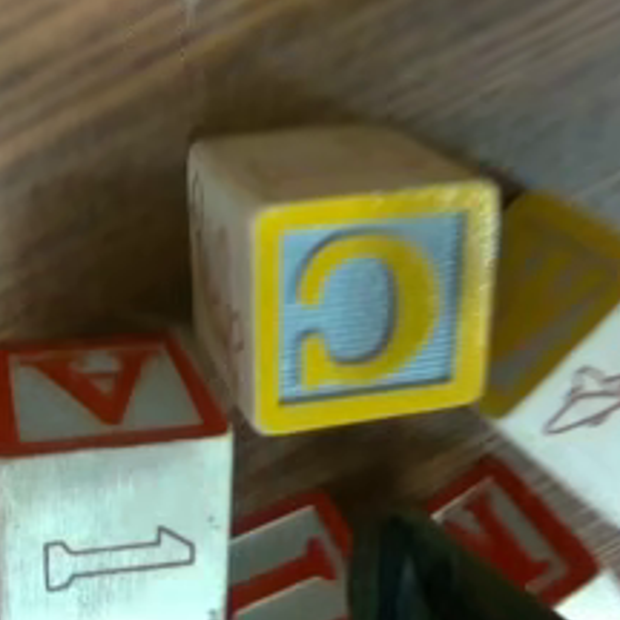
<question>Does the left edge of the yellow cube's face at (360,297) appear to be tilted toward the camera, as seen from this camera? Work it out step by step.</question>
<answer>Normal (right, down, forward): [0.33, 0.43, -0.84]
Result: yes</answer>
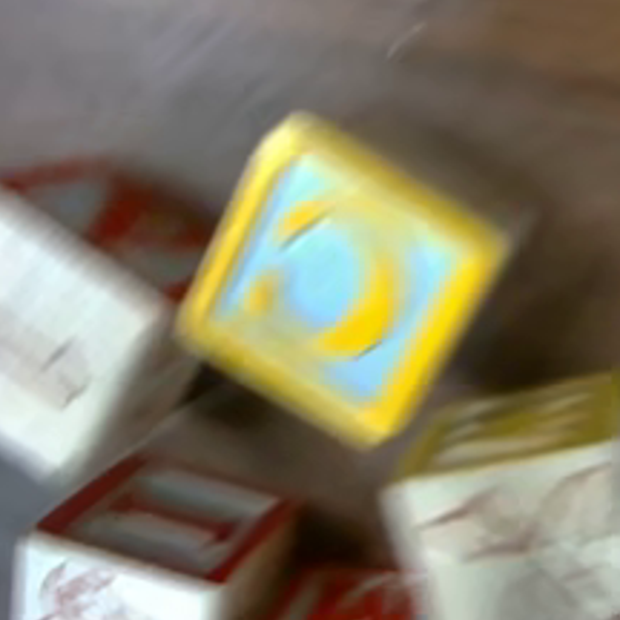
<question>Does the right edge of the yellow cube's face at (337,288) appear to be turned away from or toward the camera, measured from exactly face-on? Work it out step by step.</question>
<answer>Normal (right, down, forward): [-0.34, 0.24, -0.91]
Result: toward the camera</answer>
